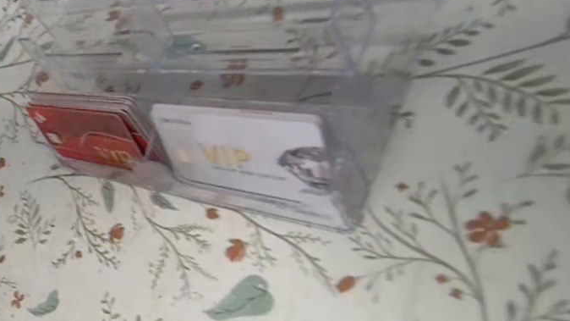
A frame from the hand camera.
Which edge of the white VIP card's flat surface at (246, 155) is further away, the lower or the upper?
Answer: lower
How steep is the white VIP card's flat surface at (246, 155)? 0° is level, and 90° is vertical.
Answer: 63°
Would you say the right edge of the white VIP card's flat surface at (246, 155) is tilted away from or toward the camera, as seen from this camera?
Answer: toward
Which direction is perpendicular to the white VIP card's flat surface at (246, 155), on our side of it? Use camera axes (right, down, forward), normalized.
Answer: (-0.46, 0.62, -0.64)
